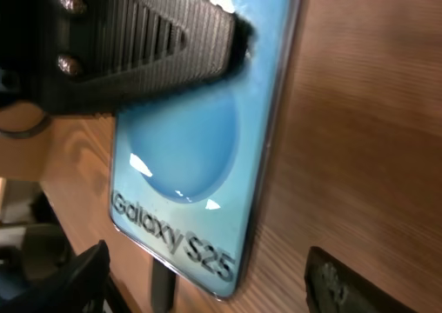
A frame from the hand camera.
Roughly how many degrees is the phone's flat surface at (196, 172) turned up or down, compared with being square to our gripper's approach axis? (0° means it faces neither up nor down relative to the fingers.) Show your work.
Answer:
Normal (right, down, forward): [-0.59, 0.13, -0.79]
Fingers: [-0.03, -0.42, 0.91]
Result: Up by 15°.
